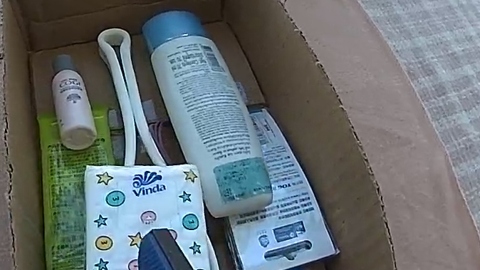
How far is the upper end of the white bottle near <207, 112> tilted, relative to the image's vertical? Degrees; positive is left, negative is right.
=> 22
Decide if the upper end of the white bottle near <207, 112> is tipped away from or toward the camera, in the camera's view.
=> Away
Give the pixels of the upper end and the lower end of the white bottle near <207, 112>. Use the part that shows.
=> <161, 11> and <246, 216>
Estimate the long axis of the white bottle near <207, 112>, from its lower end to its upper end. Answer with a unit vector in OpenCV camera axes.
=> [-0.36, -0.81, 0.46]
